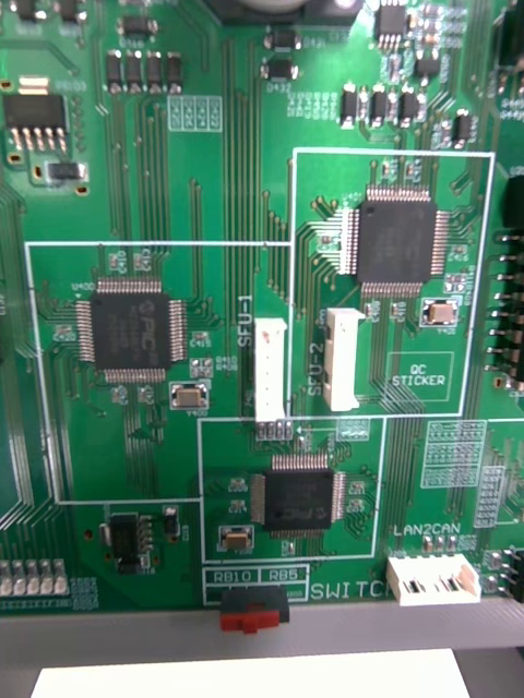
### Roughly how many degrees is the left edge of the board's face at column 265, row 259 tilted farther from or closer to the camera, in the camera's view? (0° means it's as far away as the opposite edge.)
Closer to the camera by 5 degrees.

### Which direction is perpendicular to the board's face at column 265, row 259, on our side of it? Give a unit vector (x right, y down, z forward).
[0.07, 0.25, -0.97]

